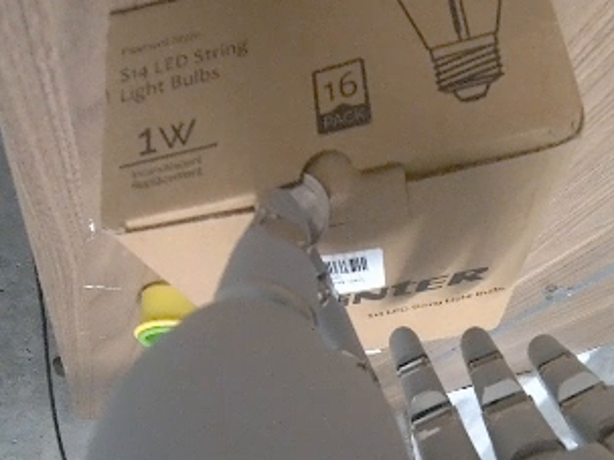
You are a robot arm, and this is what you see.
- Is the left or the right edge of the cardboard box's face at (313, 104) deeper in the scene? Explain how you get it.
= Normal (right, down, forward): x=-0.23, y=-0.48, z=-0.85
Result: left
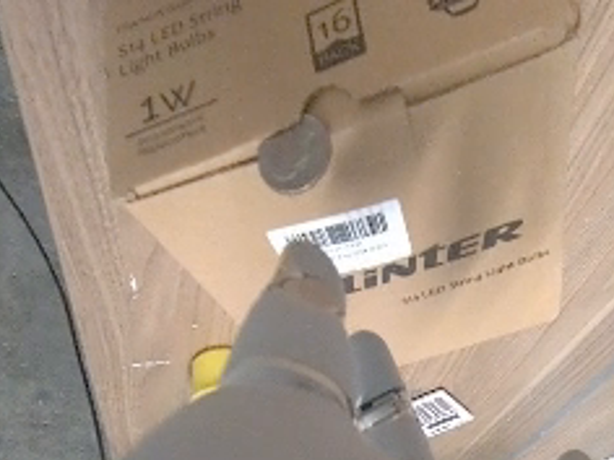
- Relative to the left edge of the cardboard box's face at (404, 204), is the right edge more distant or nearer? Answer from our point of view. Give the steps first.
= Normal (right, down, forward): x=0.10, y=0.76, z=-0.64
Result: more distant
